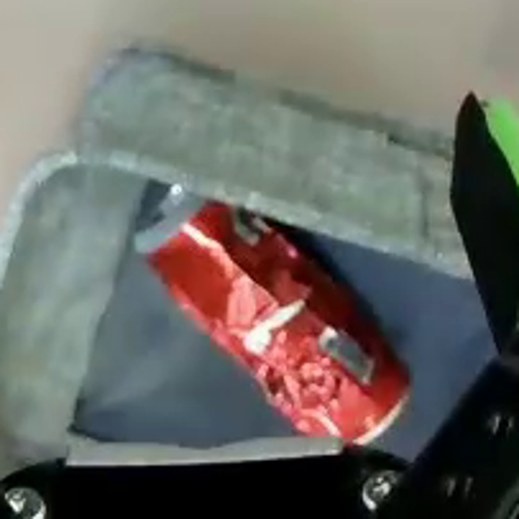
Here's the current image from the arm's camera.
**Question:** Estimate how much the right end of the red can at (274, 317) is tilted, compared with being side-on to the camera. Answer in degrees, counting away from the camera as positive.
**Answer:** 19

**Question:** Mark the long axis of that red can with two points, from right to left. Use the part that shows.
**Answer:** (388, 426) and (162, 205)

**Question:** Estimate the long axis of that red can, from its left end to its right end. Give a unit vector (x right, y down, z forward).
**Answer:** (0.67, 0.69, 0.27)

